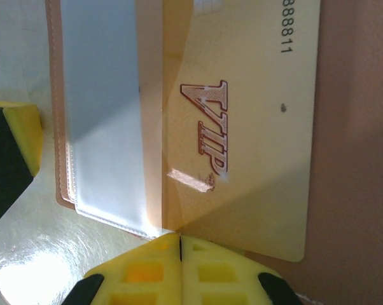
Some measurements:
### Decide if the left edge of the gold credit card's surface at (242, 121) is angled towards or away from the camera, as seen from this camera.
away

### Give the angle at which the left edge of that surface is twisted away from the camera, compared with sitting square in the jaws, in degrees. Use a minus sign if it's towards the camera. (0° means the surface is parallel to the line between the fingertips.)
30

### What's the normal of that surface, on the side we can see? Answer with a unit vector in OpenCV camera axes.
[-0.45, 0.15, -0.88]

